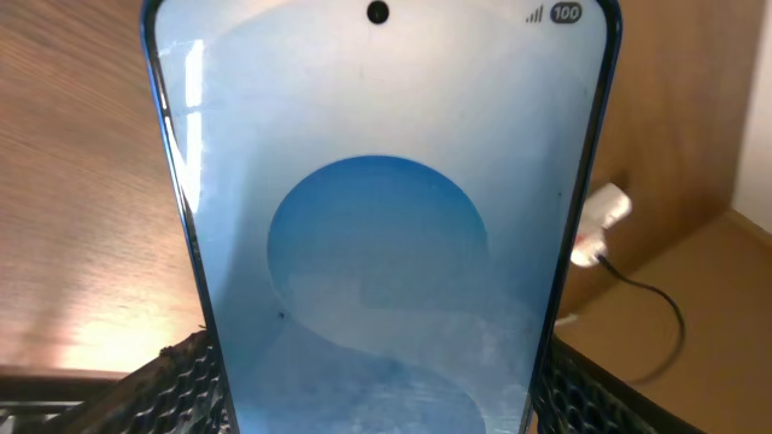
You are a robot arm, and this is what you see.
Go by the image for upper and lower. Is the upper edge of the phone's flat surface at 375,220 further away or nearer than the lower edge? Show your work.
Normal (right, down, forward): (-0.03, 0.38, -0.92)
Result: Nearer.

